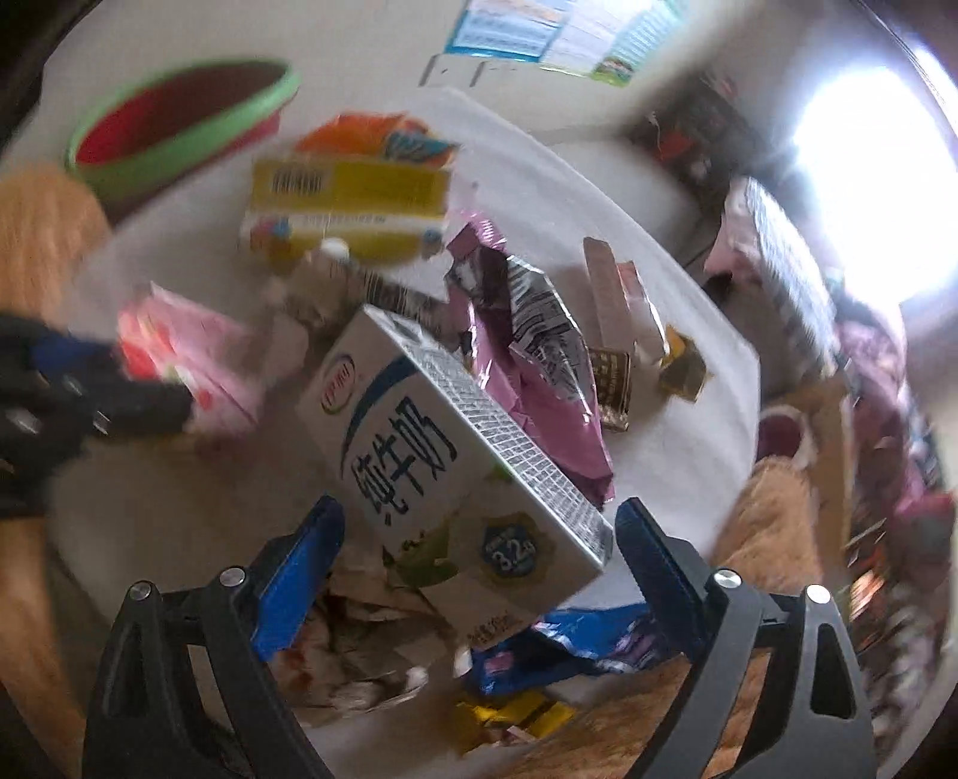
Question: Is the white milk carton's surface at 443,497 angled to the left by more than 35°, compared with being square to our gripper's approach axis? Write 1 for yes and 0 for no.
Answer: 0

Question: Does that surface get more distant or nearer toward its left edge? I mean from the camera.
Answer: more distant

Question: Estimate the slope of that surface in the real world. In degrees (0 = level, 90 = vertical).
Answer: 47°

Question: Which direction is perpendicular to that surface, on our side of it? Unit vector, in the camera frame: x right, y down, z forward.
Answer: [-0.35, -0.05, -0.94]

